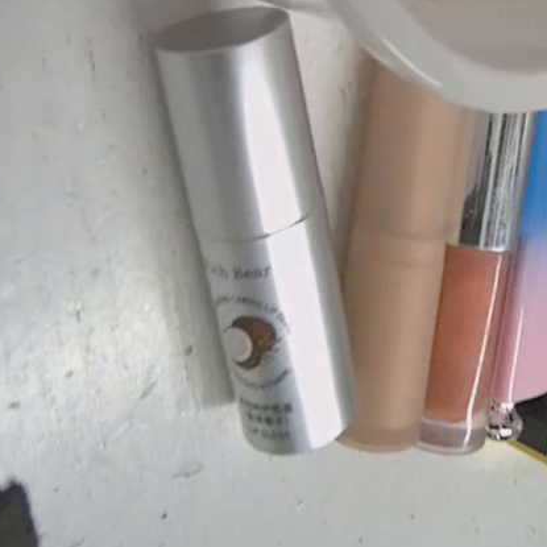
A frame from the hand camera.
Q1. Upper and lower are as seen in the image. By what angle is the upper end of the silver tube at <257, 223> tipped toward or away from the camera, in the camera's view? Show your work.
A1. Ends: upper <214, 13>; lower <304, 453>
Axis, lower to upper (right, down, forward): [-0.21, -0.86, -0.46]
Result: 26° toward

